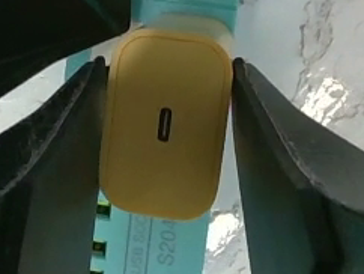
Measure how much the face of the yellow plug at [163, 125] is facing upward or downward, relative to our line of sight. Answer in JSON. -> {"direction": "down", "degrees": 15}
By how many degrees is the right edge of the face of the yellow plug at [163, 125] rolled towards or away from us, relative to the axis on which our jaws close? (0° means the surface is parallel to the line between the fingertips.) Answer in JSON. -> {"direction": "towards", "degrees": 5}
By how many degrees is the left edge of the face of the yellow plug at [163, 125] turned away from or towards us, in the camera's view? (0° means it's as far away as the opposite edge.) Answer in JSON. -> {"direction": "away", "degrees": 6}
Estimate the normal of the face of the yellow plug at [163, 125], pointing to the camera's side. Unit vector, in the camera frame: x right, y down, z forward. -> [-0.07, 0.28, -0.96]
